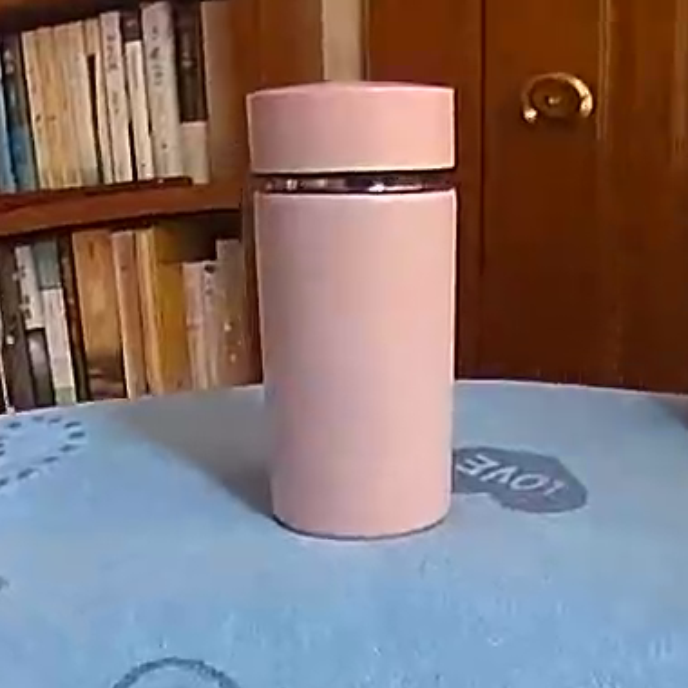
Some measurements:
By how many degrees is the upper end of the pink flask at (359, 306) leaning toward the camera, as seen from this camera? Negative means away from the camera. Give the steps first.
Ends: upper (346, 82); lower (370, 537)
Axis, lower to upper (right, down, forward): x=-0.05, y=-0.97, z=-0.23
Result: 12
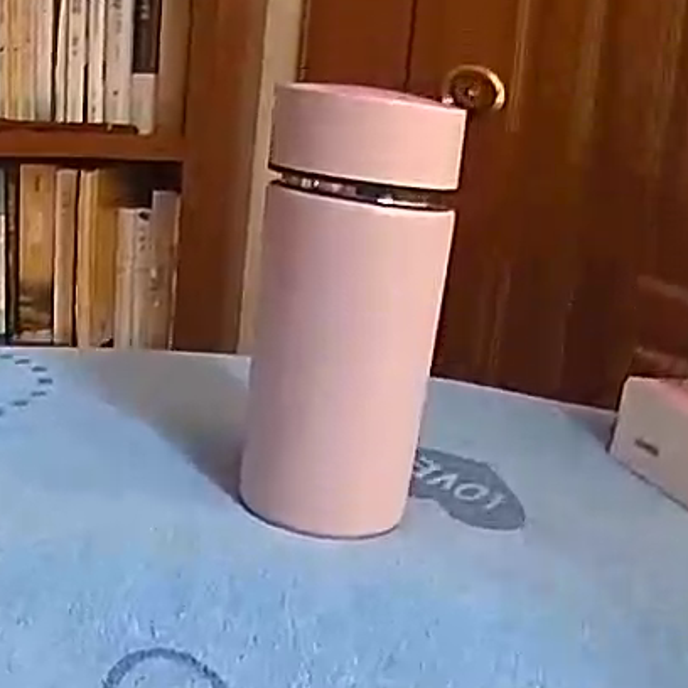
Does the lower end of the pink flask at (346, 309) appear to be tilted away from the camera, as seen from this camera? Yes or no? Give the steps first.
Ends: lower (312, 534); upper (375, 88)
Axis, upper to lower (right, down, forward): x=-0.15, y=0.95, z=0.27
Result: yes
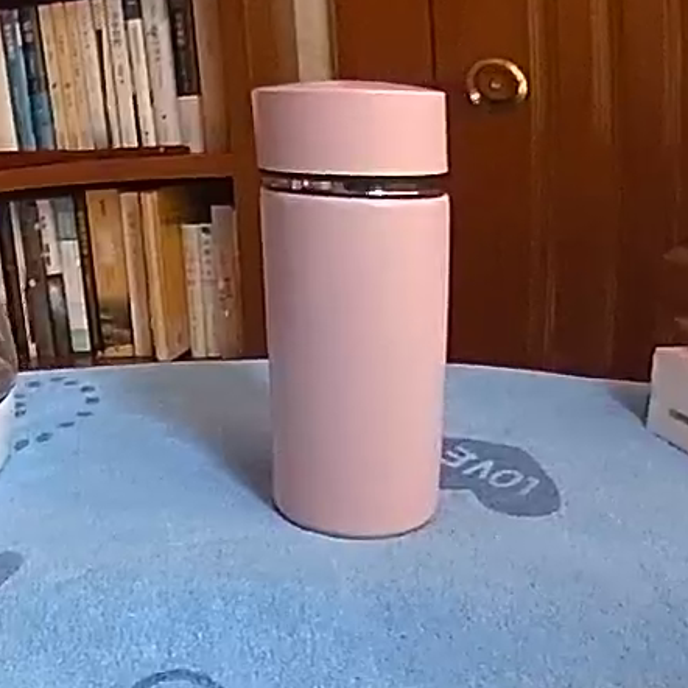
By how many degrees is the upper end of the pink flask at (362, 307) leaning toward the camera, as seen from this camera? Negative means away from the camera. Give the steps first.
Ends: upper (344, 81); lower (369, 536)
Axis, lower to upper (right, down, forward): x=-0.03, y=-0.96, z=-0.29
Result: 15
